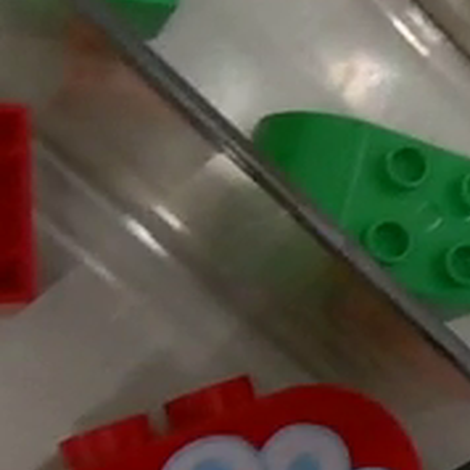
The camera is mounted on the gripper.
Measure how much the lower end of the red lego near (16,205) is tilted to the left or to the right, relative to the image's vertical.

2° to the right.

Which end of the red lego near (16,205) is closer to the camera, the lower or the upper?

The lower end.

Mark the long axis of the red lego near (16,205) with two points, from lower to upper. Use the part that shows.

(19,307) and (13,104)

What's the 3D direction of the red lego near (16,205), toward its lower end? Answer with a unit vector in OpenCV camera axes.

(0.04, 0.99, -0.12)

